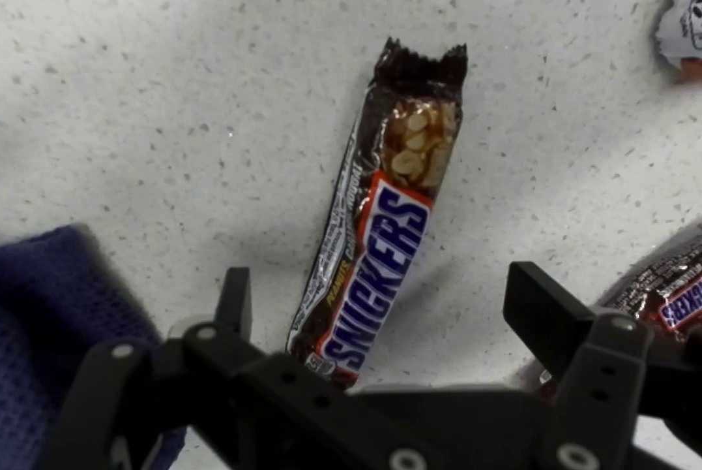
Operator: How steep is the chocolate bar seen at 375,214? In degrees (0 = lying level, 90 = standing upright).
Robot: 3 degrees
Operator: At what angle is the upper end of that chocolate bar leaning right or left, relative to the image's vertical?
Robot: 20 degrees right
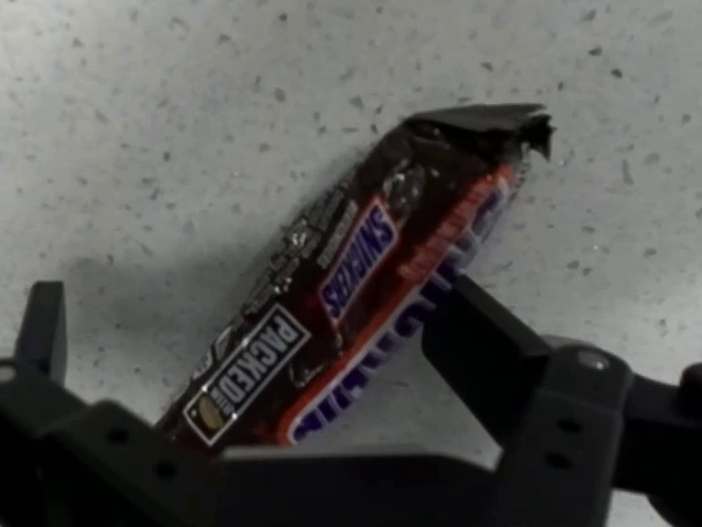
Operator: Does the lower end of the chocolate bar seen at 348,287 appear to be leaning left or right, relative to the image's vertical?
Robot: left
